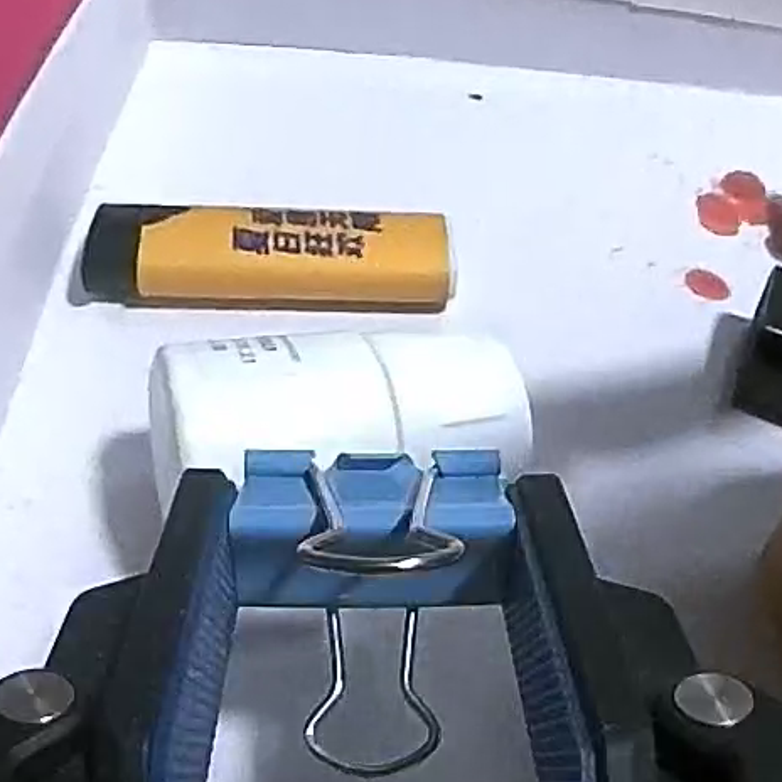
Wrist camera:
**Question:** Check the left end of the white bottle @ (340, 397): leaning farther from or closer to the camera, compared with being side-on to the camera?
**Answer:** closer to the camera

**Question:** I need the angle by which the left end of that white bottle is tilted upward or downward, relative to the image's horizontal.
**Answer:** downward by 3°

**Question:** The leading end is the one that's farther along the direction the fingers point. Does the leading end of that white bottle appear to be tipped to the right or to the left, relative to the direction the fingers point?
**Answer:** to the right

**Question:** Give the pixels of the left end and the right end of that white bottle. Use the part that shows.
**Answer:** (149, 404) and (530, 387)

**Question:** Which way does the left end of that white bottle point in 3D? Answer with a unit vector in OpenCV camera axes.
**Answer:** [-0.94, 0.05, -0.35]

